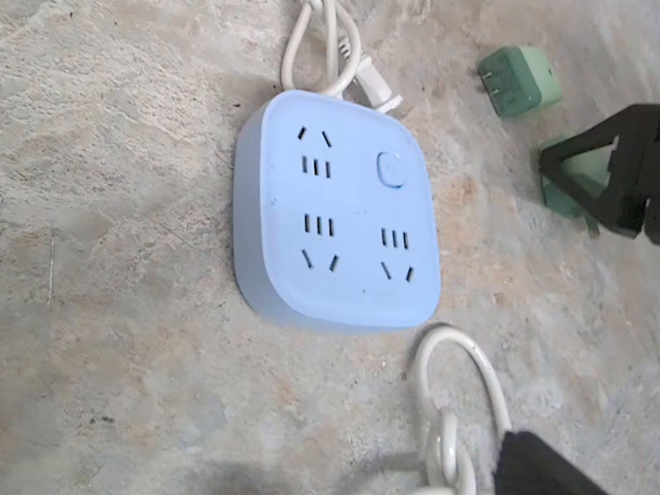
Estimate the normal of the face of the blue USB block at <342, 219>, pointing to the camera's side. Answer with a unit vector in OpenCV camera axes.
(0.58, -0.21, -0.79)
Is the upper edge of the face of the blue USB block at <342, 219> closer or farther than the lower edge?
Farther
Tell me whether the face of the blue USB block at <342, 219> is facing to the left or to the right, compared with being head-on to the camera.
Right
